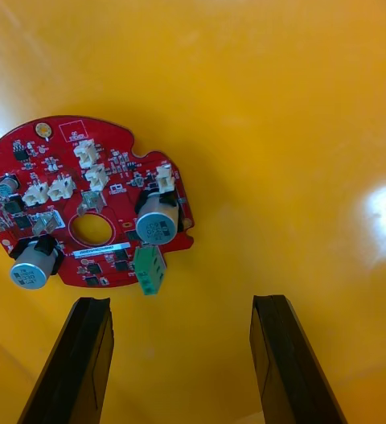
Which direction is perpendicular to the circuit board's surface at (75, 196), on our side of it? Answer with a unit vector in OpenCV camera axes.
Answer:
x=0.00, y=0.60, z=-0.80
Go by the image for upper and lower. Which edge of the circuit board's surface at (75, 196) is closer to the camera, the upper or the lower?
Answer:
the upper edge
